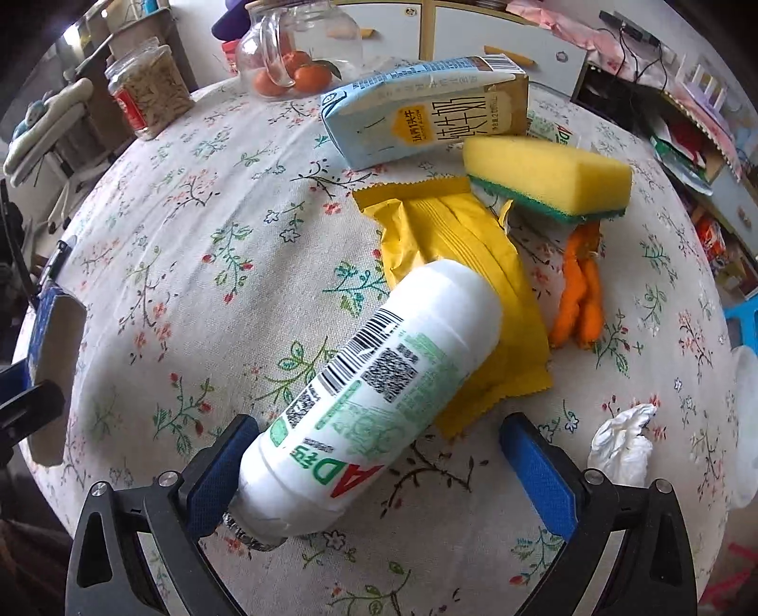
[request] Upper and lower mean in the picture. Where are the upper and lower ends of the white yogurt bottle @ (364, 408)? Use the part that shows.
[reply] (481, 275) and (241, 533)
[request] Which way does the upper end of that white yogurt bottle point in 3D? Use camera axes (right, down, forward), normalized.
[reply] [0.67, -0.72, 0.19]
